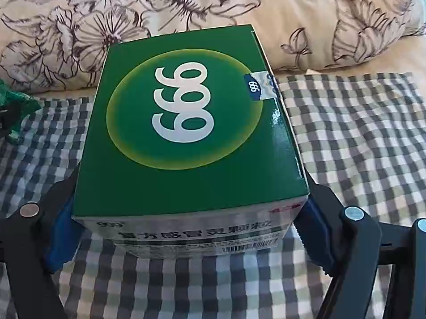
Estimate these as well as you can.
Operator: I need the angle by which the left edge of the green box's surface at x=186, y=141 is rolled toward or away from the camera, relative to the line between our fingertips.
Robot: Away by 8°
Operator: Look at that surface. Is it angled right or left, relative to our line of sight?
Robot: Left
